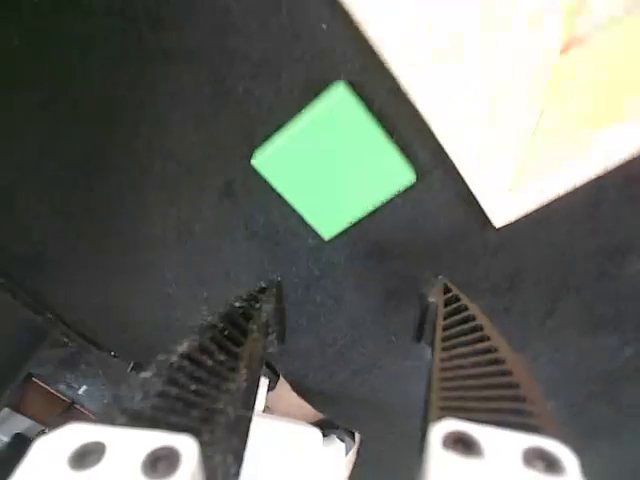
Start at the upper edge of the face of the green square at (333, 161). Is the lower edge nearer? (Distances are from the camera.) no
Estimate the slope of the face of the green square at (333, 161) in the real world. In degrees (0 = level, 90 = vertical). 4 deg
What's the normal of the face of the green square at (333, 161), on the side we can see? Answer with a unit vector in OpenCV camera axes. x=0.02, y=0.49, z=-0.87
